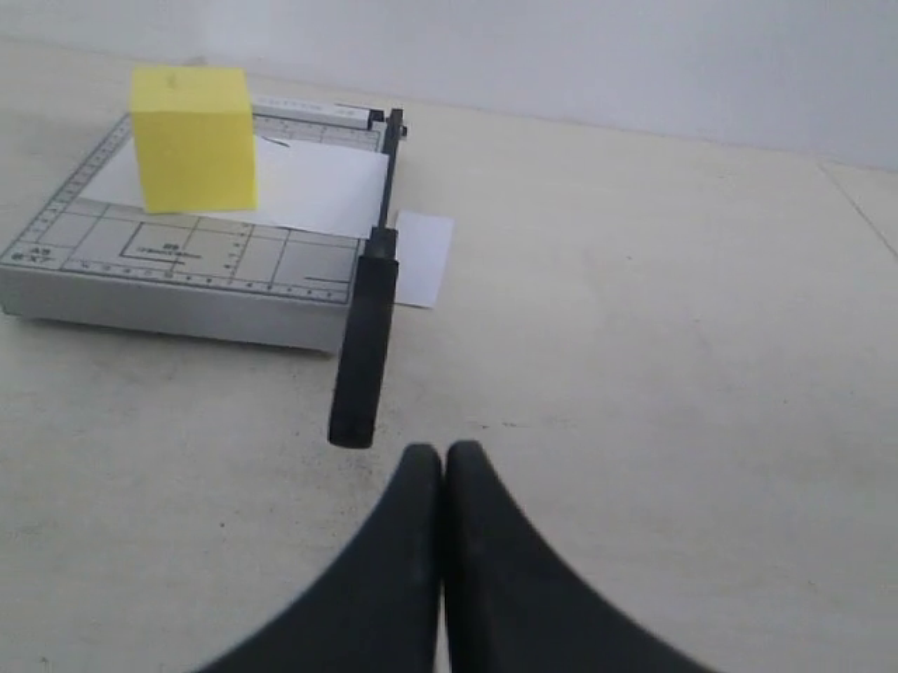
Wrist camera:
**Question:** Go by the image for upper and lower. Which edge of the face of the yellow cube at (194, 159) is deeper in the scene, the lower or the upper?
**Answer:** the lower edge

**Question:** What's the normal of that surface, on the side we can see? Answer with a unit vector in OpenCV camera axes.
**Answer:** [0.32, 0.65, -0.69]

